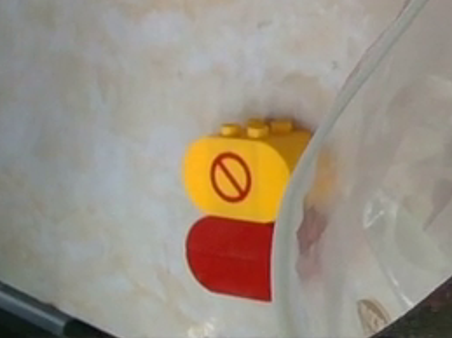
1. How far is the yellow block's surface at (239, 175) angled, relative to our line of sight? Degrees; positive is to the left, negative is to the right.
43
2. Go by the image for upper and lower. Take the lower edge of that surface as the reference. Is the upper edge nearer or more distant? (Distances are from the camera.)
nearer
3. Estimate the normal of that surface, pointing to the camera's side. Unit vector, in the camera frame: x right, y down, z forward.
(-0.68, 0.20, -0.71)
